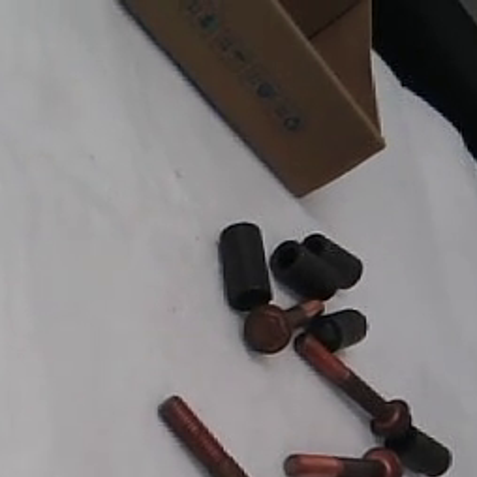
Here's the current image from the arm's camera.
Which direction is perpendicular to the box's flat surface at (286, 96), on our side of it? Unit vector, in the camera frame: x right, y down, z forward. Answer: (0.00, 0.67, -0.74)
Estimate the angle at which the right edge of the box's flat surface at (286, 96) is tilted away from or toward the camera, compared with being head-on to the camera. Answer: 2° away
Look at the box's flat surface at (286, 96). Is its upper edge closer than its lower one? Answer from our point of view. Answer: Yes
